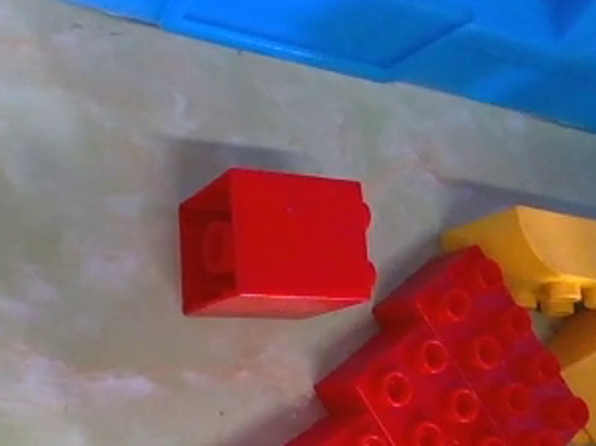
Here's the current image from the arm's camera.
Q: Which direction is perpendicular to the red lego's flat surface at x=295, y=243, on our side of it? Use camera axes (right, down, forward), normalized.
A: (0.53, -0.25, -0.81)
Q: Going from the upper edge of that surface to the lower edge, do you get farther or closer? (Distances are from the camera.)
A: closer
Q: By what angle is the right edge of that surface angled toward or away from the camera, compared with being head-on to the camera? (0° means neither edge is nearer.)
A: away from the camera by 33°
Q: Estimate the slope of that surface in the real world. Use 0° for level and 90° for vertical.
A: 1°
